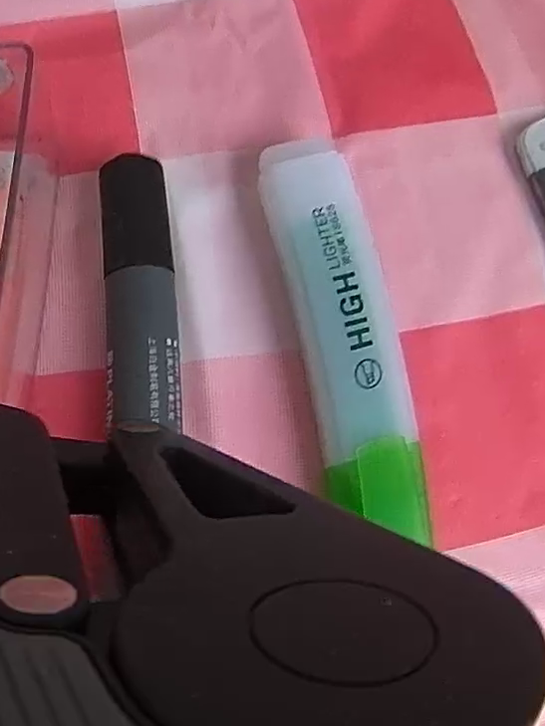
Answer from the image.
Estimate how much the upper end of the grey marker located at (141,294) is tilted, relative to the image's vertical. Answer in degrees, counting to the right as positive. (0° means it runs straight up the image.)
-3
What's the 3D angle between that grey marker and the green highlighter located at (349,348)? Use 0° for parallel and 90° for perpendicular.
9°
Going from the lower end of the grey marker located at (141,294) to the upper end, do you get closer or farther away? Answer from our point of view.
farther away
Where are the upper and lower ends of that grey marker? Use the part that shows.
(130,154) and (144,433)
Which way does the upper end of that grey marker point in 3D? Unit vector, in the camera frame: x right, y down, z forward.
x=-0.10, y=-0.96, z=0.25
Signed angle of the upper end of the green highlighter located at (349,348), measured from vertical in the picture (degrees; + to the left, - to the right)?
14
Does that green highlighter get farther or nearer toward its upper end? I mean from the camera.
farther
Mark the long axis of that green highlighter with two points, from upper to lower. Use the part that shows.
(285,141) and (386,561)
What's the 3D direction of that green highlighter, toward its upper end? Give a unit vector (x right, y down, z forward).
x=-0.24, y=-0.95, z=0.20
